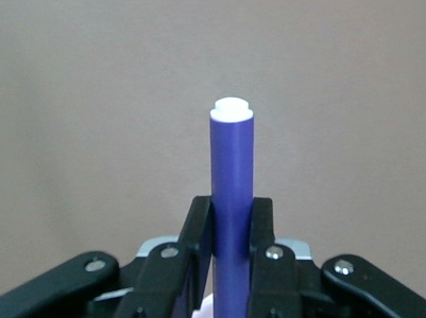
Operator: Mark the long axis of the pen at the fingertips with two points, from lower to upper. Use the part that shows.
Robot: (233, 317) and (231, 97)
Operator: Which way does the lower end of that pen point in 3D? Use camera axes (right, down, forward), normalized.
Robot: x=0.02, y=0.95, z=0.31
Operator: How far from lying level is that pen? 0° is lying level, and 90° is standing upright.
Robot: 32 degrees
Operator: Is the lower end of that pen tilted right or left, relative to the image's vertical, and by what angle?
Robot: 0 degrees
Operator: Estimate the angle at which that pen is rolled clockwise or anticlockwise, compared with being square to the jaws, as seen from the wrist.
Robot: Clockwise by 1 degree
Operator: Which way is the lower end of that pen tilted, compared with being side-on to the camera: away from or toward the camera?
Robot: Away
